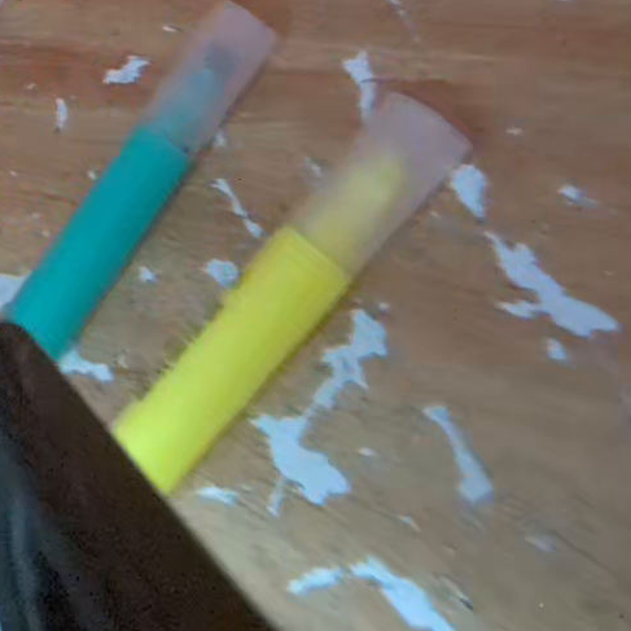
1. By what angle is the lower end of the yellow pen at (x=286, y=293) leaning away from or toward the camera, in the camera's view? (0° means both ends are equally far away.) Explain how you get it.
Ends: lower (x=138, y=466); upper (x=438, y=114)
Axis, upper to lower (right, down, forward): x=-0.65, y=0.76, z=-0.04
Result: Toward by 2 degrees
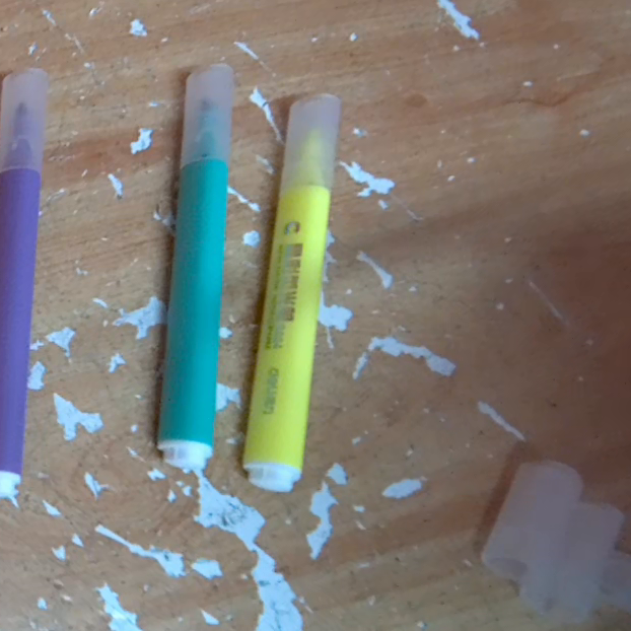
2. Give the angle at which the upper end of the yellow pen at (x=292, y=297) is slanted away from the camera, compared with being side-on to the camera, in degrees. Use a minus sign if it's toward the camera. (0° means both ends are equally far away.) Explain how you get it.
Ends: upper (x=317, y=95); lower (x=269, y=490)
Axis, lower to upper (right, down, forward): x=0.08, y=-0.90, z=0.42
Result: 28
